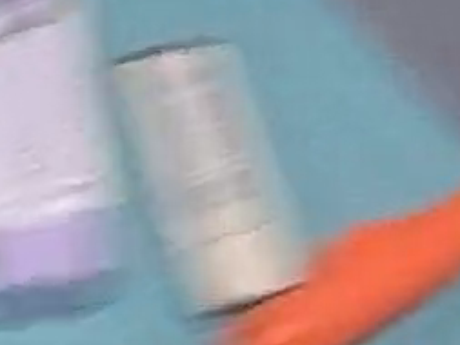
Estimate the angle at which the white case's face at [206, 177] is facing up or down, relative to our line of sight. up by 32 degrees
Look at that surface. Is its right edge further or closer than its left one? further
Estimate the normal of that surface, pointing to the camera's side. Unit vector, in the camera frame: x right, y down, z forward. (0.15, -0.53, -0.83)
